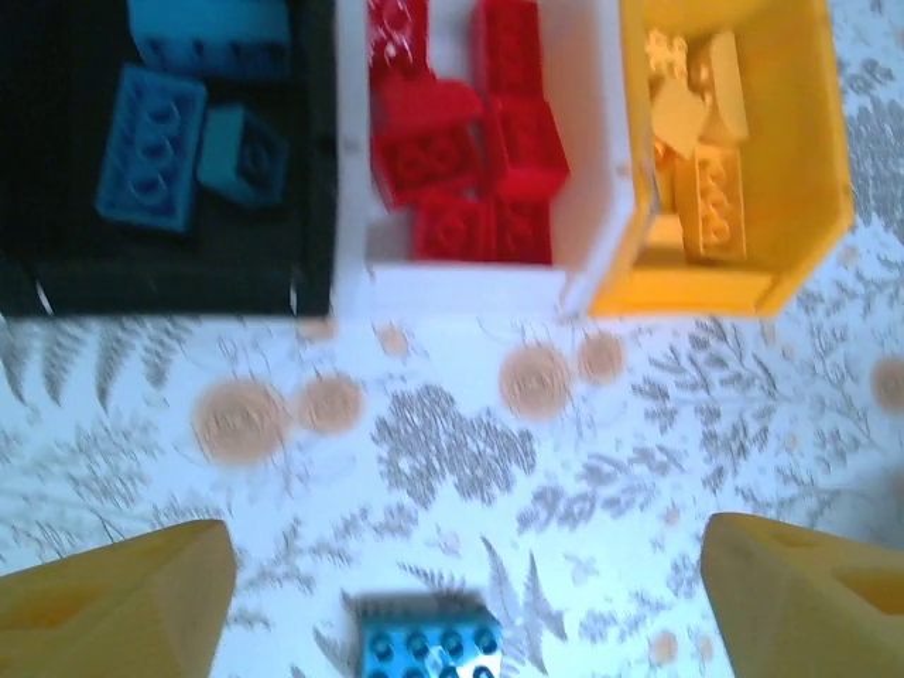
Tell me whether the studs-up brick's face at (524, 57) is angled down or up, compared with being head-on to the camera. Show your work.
Normal (right, down, forward): (0.11, -0.16, -0.98)
Result: Up.
